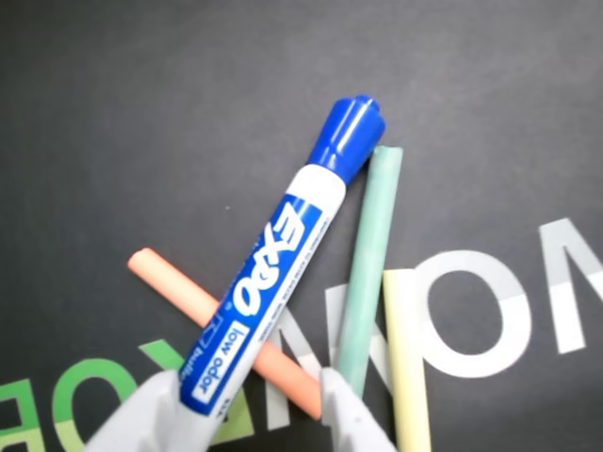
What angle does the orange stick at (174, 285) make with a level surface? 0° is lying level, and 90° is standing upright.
1 degree
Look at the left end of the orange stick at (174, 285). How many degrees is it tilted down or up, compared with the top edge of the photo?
Up by 39 degrees
